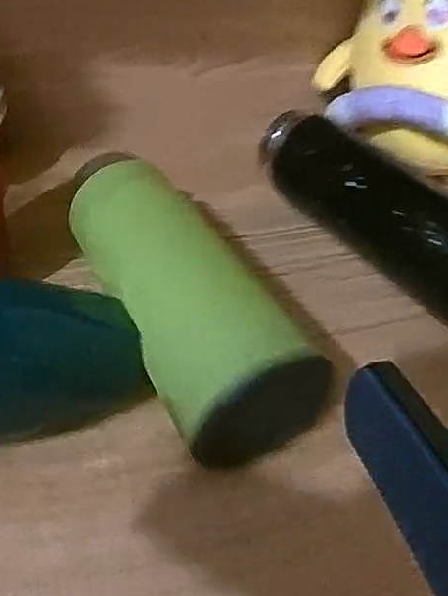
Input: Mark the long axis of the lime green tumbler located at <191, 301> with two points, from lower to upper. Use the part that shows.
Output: <284, 442> and <96, 160>
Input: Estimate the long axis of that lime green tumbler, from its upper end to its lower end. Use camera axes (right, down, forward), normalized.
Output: x=0.47, y=0.64, z=-0.61
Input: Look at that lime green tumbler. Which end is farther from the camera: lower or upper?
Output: The upper end.
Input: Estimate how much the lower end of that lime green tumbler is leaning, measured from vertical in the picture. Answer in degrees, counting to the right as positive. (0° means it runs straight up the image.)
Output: 34
